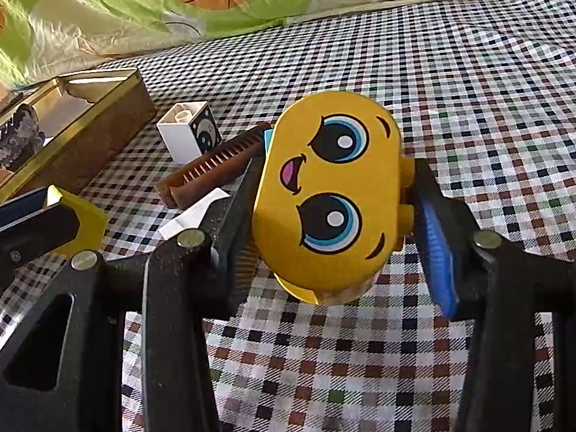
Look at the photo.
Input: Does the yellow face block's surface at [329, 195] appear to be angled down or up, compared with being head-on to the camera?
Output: Up.
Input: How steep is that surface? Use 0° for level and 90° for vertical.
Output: 24°.
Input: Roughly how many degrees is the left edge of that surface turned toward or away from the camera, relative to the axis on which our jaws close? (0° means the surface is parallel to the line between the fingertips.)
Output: 0°.
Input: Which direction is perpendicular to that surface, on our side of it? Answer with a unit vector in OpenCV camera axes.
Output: (-0.11, -0.34, -0.93)
